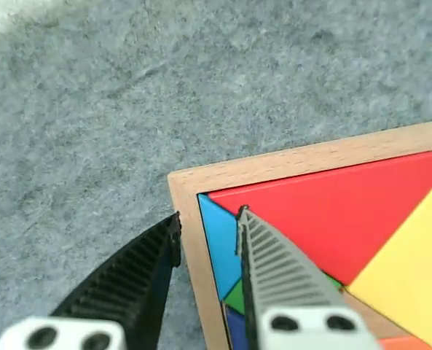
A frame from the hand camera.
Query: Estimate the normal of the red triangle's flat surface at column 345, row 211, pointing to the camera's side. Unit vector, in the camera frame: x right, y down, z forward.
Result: [-0.02, 0.17, -0.98]
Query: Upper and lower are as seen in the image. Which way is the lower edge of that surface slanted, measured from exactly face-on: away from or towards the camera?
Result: Away from the camera.
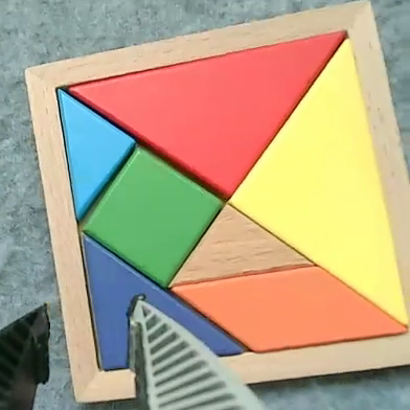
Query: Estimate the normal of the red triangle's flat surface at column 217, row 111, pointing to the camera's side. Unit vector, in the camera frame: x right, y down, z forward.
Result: [0.15, -0.16, -0.98]
